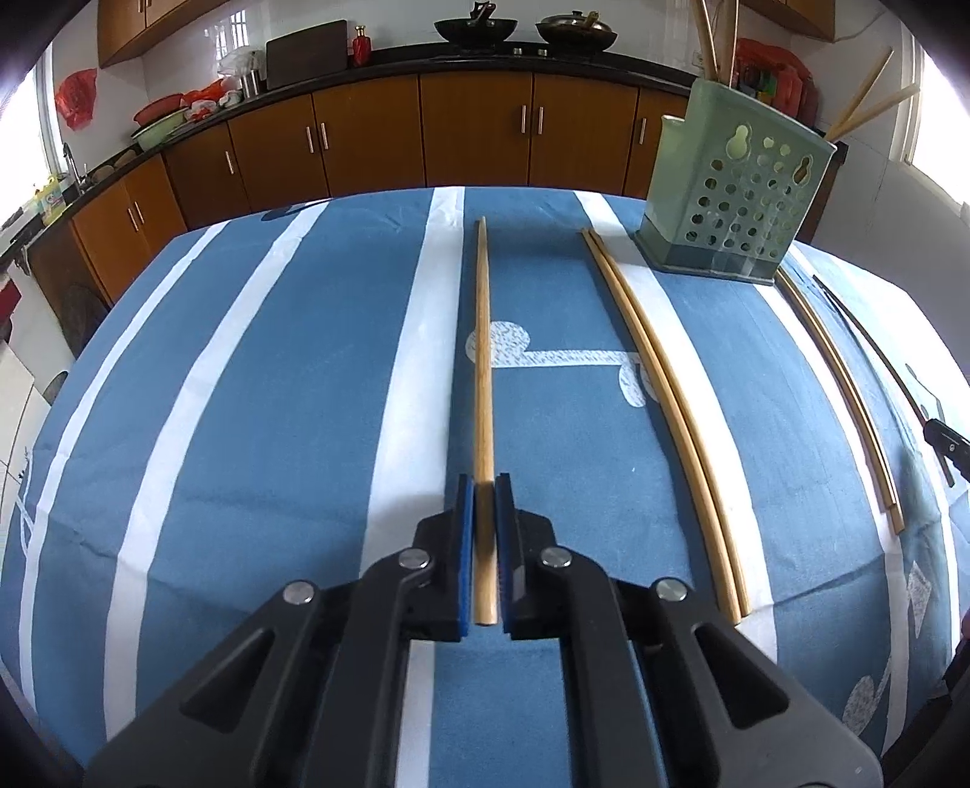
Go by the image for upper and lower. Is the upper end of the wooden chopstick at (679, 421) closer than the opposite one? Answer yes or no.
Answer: No.
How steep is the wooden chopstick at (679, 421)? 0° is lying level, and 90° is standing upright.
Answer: 0°.
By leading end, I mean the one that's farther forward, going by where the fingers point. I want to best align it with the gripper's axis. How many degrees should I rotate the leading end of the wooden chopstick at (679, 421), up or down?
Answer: Turn it down by 37°.
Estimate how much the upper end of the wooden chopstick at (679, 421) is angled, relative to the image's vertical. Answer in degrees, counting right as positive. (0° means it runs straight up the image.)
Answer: -21
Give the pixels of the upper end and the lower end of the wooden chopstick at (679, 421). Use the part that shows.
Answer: (586, 229) and (734, 624)
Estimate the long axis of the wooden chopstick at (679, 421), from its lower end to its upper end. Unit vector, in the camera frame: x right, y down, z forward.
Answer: (-0.06, -0.79, 0.61)
